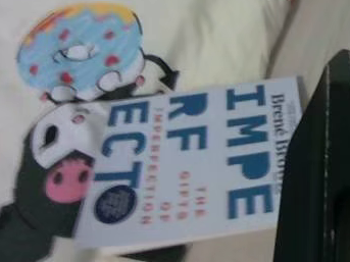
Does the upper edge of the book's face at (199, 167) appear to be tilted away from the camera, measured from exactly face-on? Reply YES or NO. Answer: YES
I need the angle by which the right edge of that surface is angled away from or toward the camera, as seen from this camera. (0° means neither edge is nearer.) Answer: 16 degrees toward the camera
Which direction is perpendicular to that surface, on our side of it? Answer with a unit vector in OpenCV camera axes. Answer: x=-0.30, y=-0.40, z=-0.87
